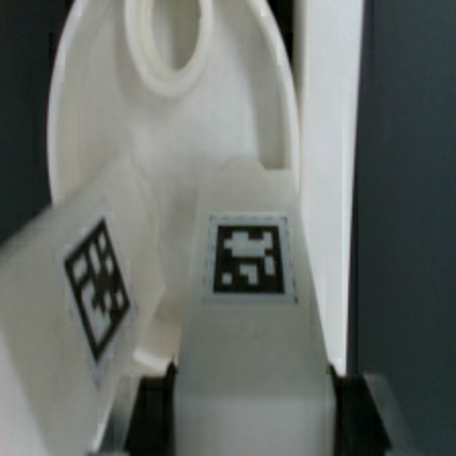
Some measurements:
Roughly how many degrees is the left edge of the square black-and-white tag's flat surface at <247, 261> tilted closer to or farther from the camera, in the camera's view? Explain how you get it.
Normal (right, down, forward): x=-0.01, y=-0.80, z=-0.60
Result: closer to the camera by 3 deg

